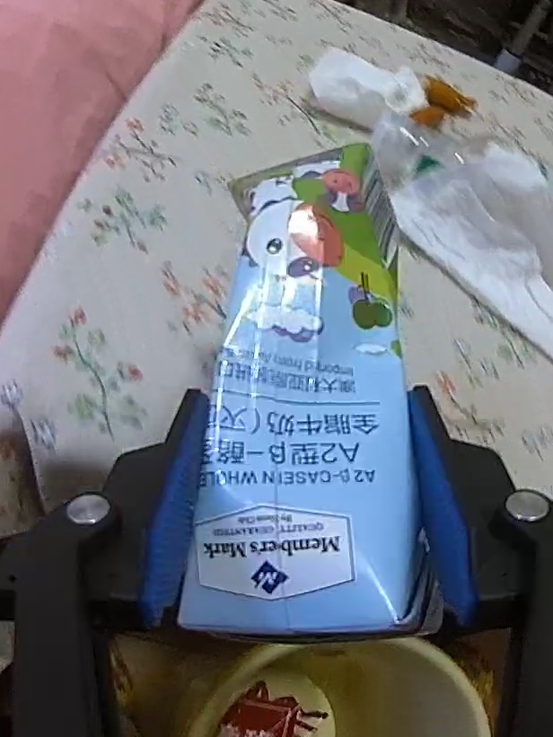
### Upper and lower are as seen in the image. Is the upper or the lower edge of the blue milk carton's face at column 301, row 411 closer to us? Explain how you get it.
Normal (right, down, forward): [-0.06, -0.45, -0.89]
Result: the lower edge

